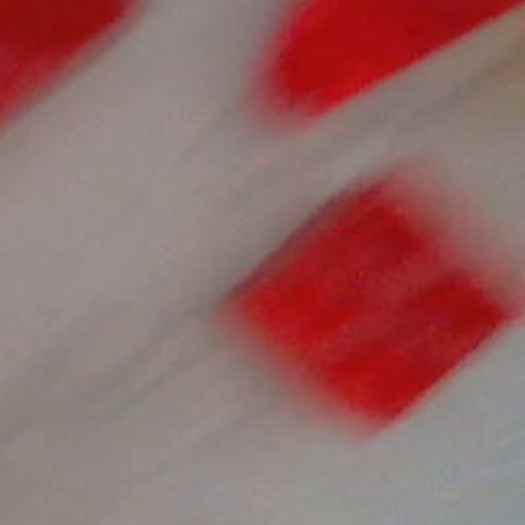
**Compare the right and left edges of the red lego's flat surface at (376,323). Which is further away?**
The right edge

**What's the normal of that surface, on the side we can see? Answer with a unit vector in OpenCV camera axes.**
[0.33, -0.14, -0.93]

